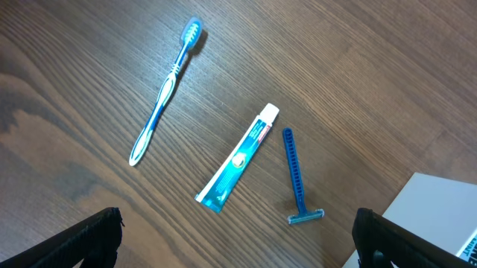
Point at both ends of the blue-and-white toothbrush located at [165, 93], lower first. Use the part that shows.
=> [132, 165] and [198, 19]
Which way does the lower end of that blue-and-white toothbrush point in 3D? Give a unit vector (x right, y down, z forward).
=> (-0.44, 0.89, 0.09)
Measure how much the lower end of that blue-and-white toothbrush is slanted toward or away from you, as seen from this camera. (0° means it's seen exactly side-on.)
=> 5 deg away
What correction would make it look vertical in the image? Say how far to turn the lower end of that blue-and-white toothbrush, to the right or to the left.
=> Turn it 24 deg right
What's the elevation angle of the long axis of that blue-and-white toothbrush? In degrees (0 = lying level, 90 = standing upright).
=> 7 deg
